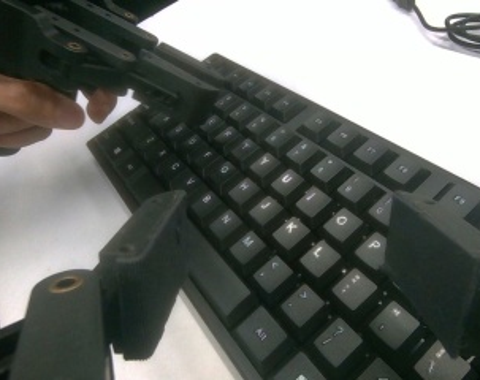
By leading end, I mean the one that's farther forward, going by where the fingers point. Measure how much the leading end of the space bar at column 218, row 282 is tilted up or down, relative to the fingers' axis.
up by 21 degrees

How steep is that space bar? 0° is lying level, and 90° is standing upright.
2 degrees

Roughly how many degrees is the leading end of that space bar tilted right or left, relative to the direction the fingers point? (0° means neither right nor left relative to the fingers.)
left by 36 degrees

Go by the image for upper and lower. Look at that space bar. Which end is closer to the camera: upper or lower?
the lower end

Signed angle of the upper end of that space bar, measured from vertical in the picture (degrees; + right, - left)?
-35

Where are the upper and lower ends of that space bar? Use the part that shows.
column 193, row 247 and column 243, row 318

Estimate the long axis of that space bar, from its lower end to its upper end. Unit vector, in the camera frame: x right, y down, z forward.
[-0.53, -0.52, 0.67]

